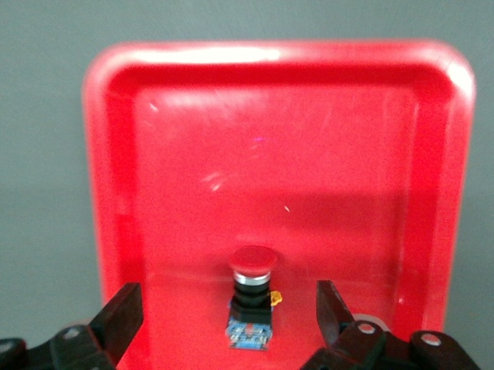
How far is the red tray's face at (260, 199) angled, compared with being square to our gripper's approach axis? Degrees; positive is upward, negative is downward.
-7
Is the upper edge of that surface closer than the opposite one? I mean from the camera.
Yes.
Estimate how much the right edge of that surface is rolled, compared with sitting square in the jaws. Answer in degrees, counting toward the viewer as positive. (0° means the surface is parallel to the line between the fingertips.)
4
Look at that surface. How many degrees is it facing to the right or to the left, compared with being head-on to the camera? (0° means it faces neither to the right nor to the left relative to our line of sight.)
Left by 2 degrees.
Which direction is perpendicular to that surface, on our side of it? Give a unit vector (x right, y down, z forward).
(-0.07, 0.19, -0.98)
